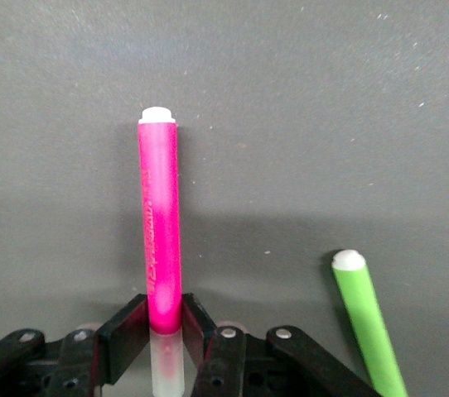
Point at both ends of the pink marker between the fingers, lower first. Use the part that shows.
<166, 334> and <156, 107>
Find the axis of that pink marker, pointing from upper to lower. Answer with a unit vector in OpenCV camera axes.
[0.00, 0.98, 0.21]
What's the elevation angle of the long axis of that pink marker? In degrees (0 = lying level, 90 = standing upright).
1°
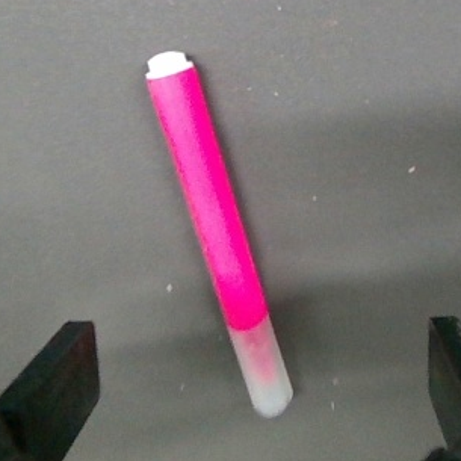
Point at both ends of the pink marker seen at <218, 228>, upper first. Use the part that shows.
<164, 52> and <276, 415>
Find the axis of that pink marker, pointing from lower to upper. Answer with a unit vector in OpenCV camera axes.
[-0.27, -0.88, -0.38]
